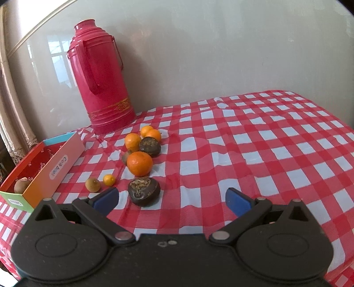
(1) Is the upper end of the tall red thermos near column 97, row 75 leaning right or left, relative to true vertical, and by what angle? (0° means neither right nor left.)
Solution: 3 degrees right.
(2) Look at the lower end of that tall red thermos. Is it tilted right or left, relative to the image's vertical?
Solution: Right.
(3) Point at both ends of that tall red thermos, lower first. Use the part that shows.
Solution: column 115, row 131 and column 85, row 19
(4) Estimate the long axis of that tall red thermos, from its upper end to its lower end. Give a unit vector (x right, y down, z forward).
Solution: x=0.15, y=0.85, z=0.51
